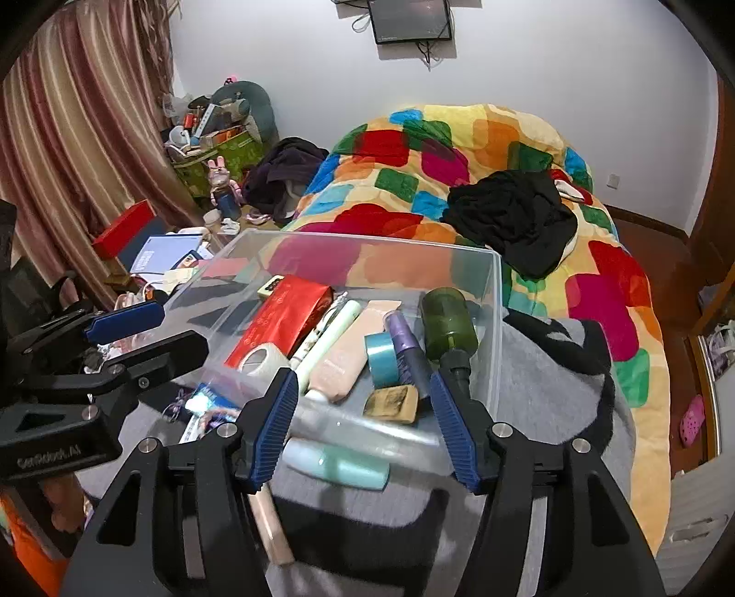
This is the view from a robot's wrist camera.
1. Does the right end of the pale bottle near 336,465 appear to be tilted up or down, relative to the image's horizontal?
Down
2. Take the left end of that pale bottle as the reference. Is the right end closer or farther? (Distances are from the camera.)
Closer
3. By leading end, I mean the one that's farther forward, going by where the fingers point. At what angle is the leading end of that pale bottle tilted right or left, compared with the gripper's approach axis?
Left by 73°
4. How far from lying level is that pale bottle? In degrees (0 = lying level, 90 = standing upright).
2°
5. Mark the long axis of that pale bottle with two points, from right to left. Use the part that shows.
388,478 and 284,448
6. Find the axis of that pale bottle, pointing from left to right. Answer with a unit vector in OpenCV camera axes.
(0.96, 0.14, -0.24)
